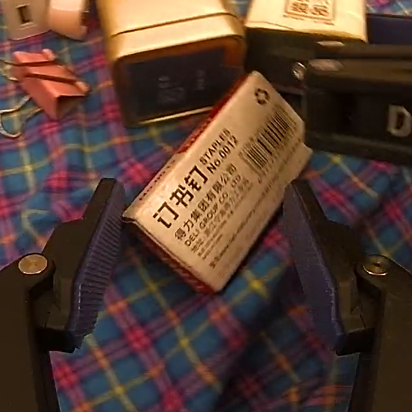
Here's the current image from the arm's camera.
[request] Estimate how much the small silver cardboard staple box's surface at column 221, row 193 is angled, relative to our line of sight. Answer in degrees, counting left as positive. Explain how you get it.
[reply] Normal (right, down, forward): x=0.49, y=-0.01, z=-0.87
Result: -32
